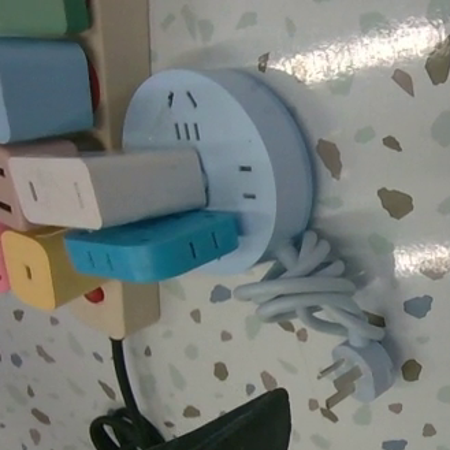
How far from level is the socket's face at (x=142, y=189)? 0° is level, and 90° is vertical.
85 degrees
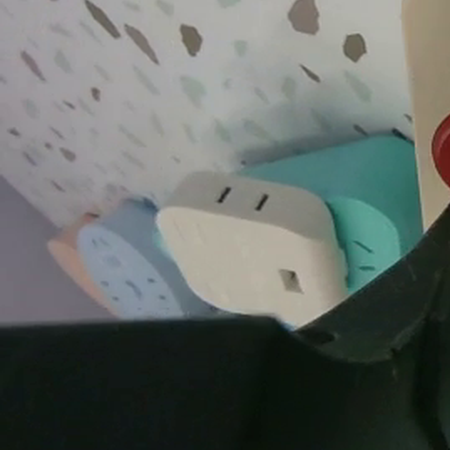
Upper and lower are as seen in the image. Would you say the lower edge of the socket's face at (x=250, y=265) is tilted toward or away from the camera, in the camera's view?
away from the camera
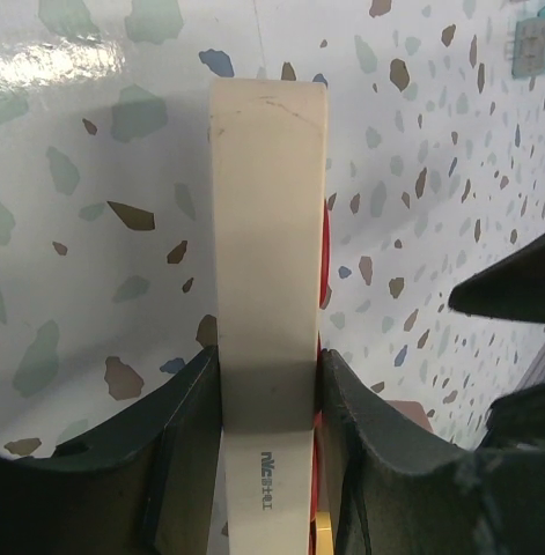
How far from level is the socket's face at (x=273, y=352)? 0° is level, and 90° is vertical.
42 degrees
